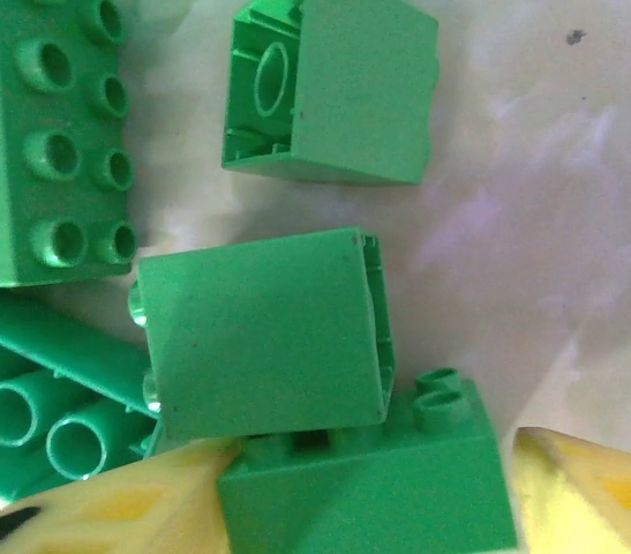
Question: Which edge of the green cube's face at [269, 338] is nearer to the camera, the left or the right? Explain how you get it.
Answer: Normal (right, down, forward): x=-0.23, y=0.06, z=-0.97
Result: The right edge

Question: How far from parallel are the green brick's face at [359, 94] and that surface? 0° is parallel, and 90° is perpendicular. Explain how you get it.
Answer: Normal (right, down, forward): x=0.50, y=0.13, z=-0.86
Other normal: x=-0.23, y=0.06, z=-0.97
Result: 43 degrees

